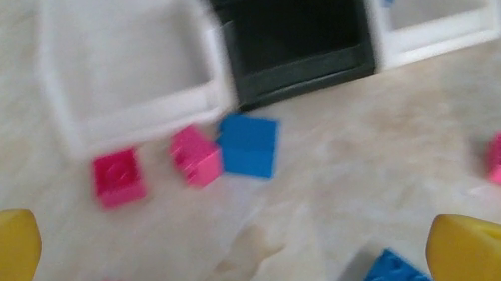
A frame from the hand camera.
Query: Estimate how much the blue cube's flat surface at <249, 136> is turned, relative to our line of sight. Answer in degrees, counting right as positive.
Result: -1
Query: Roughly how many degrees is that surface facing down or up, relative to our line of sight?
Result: 35° up
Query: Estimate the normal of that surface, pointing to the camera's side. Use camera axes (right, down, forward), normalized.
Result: [-0.01, -0.57, -0.82]
